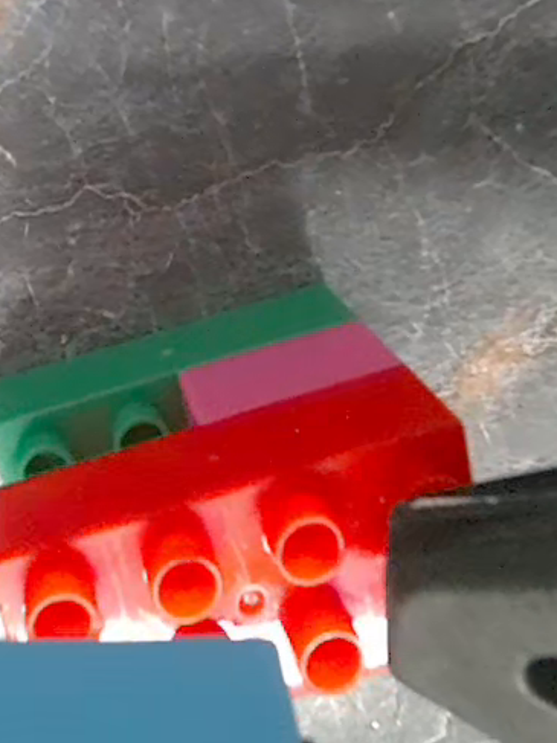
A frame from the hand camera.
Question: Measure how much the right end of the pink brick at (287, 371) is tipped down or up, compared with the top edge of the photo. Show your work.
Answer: Ends: right (394, 341); left (184, 399)
Result: up by 15°

